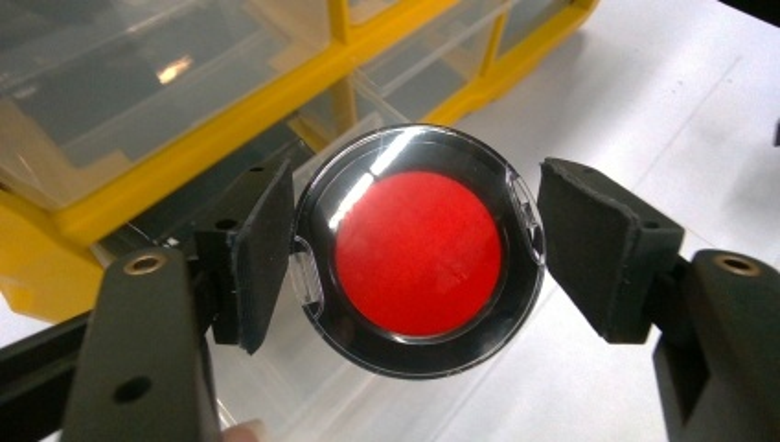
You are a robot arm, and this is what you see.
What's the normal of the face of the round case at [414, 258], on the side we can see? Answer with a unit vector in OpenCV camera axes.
(0.01, -0.17, -0.98)
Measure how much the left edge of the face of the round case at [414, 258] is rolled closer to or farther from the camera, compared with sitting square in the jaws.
1° closer to the camera
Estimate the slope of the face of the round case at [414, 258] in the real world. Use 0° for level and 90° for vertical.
17°
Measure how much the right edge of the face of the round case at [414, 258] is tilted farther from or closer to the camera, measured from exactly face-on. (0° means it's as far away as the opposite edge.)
4° farther from the camera
